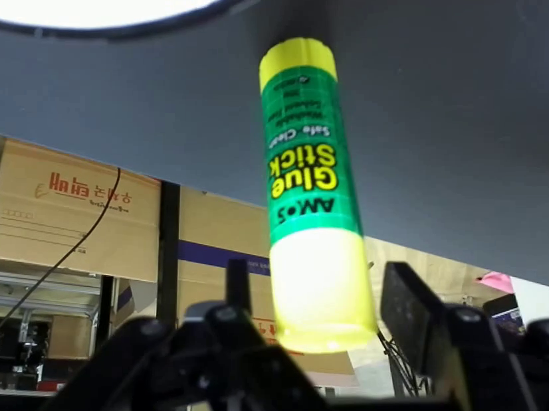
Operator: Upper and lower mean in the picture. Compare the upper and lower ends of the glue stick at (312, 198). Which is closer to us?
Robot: Lower
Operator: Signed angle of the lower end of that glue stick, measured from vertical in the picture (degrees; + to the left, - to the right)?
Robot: -7
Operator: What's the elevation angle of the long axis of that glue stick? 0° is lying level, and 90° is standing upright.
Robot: 86°
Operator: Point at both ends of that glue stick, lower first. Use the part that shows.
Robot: (331, 352) and (293, 38)
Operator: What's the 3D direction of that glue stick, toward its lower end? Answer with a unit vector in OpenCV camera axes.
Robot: [0.08, 0.90, -0.43]
